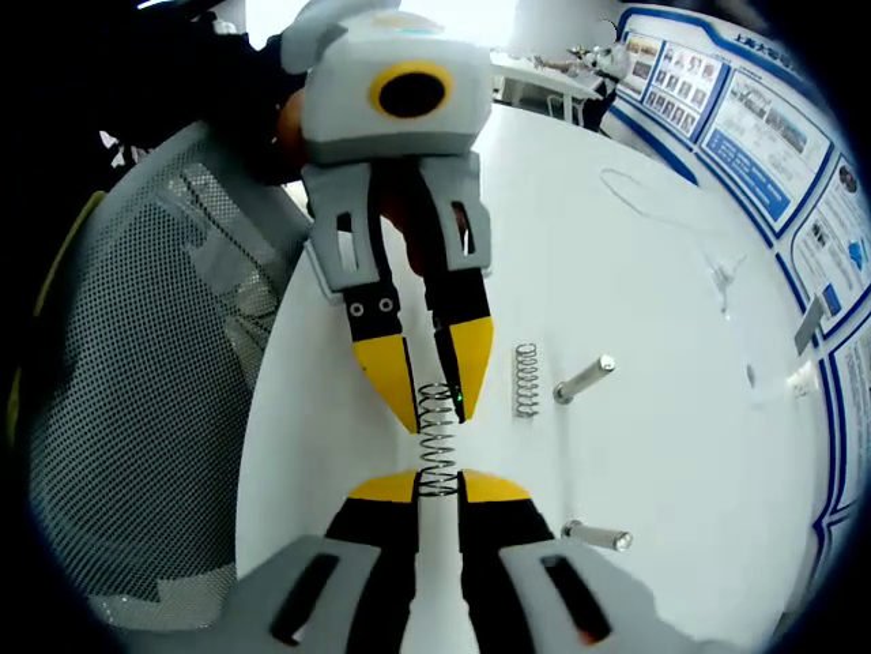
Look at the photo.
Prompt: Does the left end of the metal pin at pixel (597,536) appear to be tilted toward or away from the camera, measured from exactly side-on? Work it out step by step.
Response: Ends: left (563,526); right (631,544)
Axis, right to left (right, down, forward): (-0.06, 0.47, 0.88)
Result: Away.

